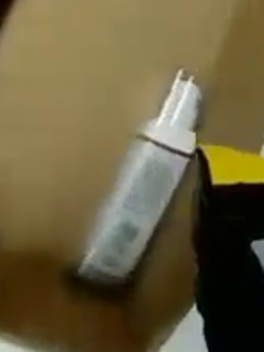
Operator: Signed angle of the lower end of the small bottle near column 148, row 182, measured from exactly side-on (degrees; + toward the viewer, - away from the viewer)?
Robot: -2
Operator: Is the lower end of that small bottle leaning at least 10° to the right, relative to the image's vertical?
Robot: no
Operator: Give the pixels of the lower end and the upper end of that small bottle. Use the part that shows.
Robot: column 94, row 284 and column 193, row 75
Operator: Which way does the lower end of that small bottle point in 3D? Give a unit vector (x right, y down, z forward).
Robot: (-0.41, 0.91, 0.03)
